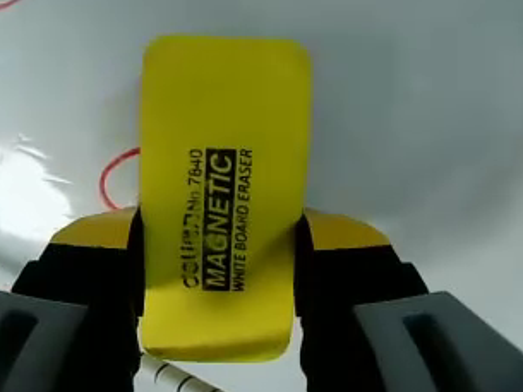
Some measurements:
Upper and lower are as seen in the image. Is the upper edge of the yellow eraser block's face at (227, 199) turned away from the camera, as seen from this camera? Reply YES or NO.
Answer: NO
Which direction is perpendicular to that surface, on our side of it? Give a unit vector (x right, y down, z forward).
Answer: x=0.14, y=0.27, z=-0.95
